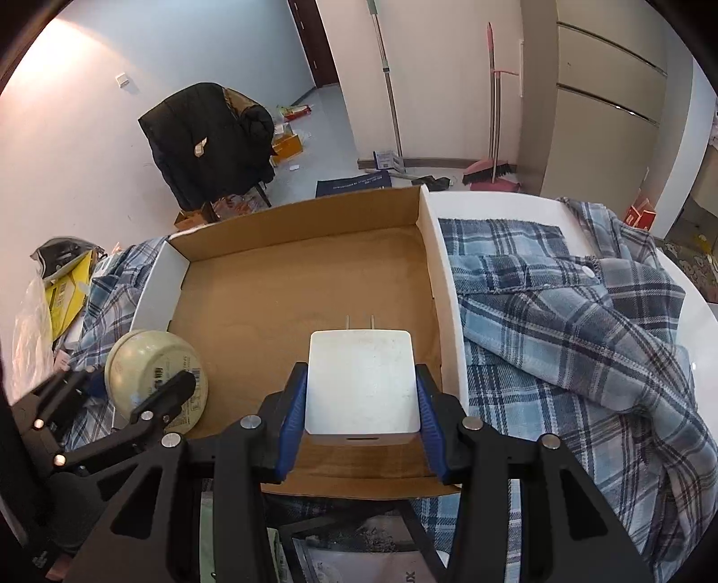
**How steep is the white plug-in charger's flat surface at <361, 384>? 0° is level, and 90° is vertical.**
13°

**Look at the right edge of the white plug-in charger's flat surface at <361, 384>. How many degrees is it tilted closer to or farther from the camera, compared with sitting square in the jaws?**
0°

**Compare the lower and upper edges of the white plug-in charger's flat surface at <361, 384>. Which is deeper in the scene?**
upper

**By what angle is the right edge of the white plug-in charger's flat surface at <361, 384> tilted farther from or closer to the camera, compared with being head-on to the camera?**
1° farther

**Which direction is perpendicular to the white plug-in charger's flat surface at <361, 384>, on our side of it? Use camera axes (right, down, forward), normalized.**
(0.01, -0.62, -0.79)

